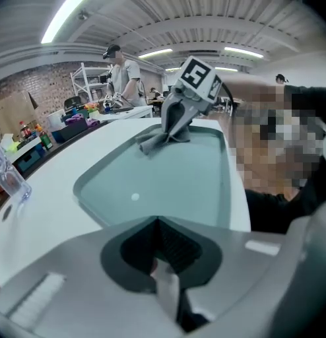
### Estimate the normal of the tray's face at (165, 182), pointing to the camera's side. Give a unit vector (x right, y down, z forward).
(-0.04, -0.75, -0.67)

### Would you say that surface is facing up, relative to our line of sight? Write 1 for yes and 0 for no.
1

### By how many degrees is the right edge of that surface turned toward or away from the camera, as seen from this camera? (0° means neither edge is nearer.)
toward by 1 degree

